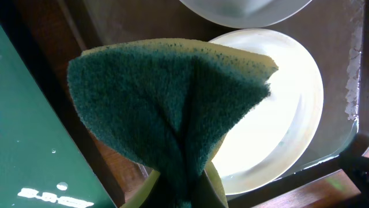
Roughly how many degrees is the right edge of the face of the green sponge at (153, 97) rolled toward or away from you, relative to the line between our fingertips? 0°.
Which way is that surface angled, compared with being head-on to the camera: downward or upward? Downward.
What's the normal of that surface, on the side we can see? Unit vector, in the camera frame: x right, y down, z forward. [-0.01, 0.27, -0.96]
